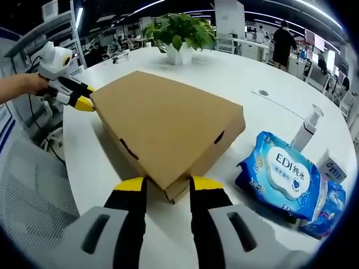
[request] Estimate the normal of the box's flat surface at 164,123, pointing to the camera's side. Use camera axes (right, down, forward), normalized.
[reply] x=-0.06, y=-0.66, z=-0.75
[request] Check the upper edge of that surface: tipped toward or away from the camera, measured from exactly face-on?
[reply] Away.
